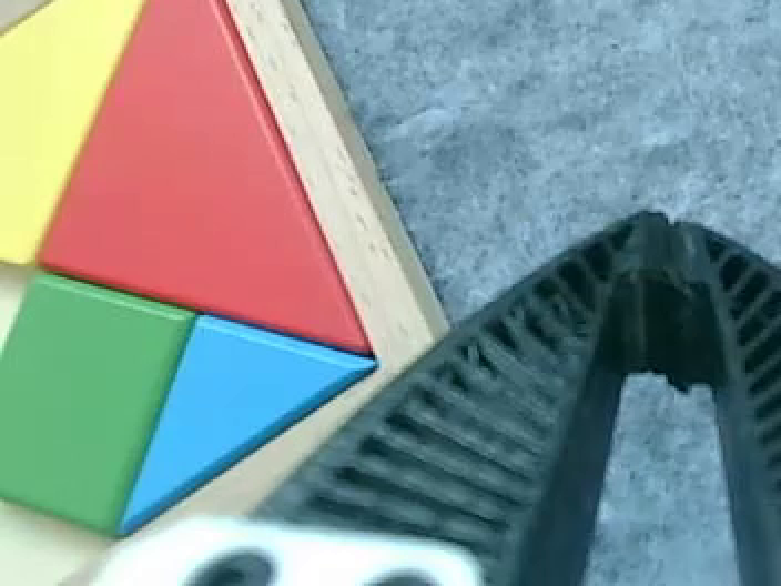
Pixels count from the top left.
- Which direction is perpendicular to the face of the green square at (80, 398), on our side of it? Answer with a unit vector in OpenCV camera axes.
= [-0.51, -0.12, -0.85]
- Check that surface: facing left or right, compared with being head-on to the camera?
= left
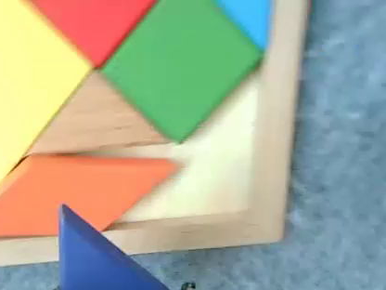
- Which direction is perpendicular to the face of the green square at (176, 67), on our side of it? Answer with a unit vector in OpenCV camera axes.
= [0.20, 0.23, -0.95]
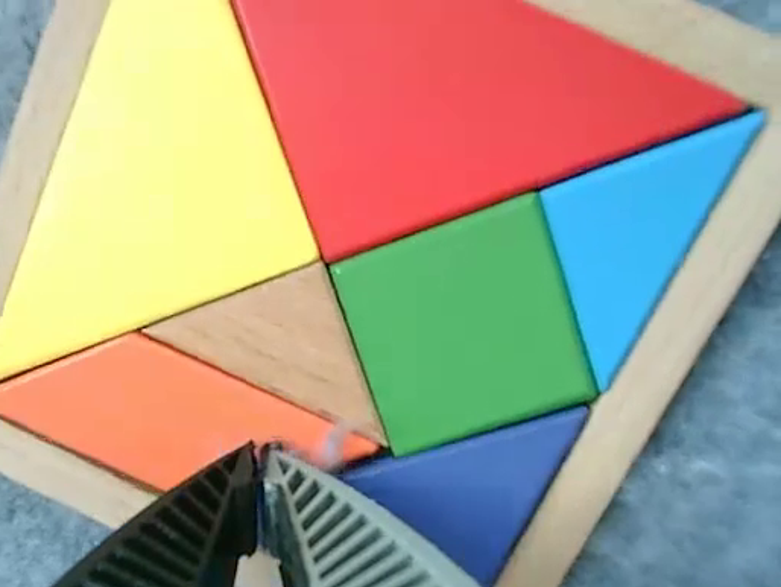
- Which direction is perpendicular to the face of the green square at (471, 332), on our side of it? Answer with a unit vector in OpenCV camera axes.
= [0.00, 0.09, -1.00]
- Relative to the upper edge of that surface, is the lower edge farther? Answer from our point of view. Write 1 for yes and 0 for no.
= 1
